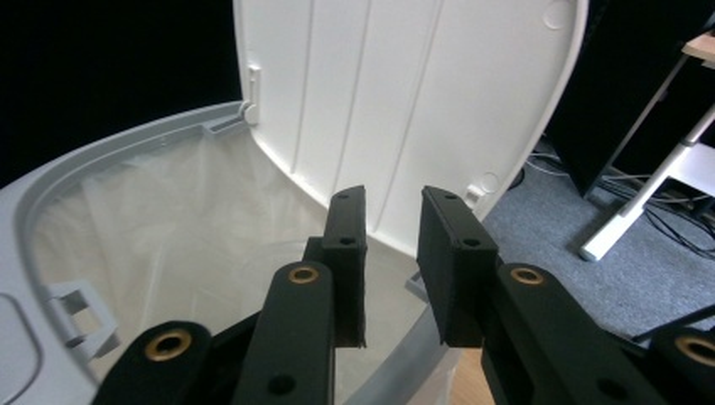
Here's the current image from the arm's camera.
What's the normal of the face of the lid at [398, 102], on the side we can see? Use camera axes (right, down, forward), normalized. x=-0.66, y=0.36, z=-0.66
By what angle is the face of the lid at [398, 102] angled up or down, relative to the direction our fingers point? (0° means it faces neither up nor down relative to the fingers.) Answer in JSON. {"direction": "down", "degrees": 11}
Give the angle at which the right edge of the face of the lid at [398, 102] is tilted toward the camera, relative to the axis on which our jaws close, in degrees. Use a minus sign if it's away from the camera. 42
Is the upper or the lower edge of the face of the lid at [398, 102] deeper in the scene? the lower edge
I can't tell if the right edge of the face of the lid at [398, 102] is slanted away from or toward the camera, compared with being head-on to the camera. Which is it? toward
